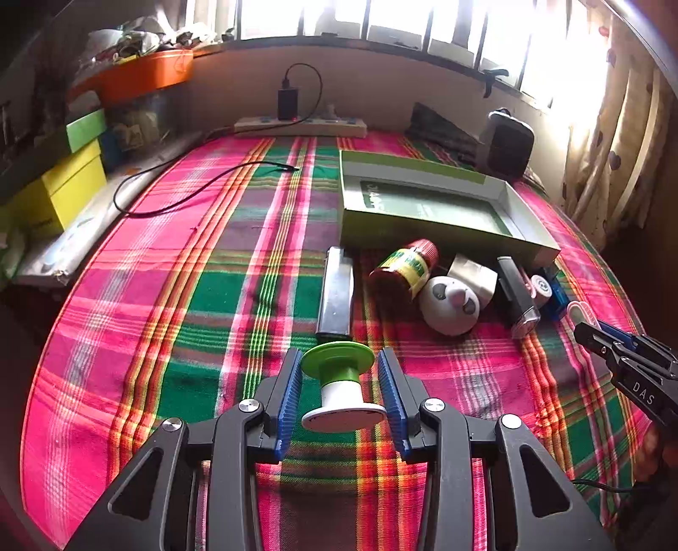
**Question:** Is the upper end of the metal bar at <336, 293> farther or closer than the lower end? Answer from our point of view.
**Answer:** farther

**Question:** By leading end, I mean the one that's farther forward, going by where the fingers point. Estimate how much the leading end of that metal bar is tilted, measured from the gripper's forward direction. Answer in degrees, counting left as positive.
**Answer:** -5

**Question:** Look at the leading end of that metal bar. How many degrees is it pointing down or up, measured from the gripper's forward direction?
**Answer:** 34° up

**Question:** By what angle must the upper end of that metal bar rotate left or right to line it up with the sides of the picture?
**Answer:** turn it 6° left

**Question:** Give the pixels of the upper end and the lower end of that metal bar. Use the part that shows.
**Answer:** <341, 246> and <331, 340>

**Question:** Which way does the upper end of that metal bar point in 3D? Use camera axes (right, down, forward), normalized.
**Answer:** (0.07, -0.73, 0.69)

